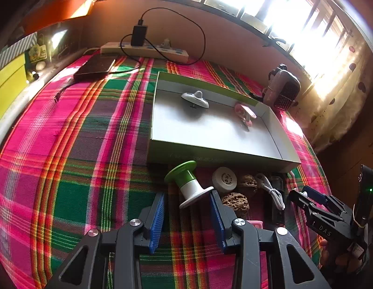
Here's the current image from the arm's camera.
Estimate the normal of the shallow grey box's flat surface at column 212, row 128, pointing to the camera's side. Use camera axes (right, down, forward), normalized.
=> x=0.31, y=-0.59, z=-0.74
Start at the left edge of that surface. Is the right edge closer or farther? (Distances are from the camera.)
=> Farther.
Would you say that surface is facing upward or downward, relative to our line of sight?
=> Up.
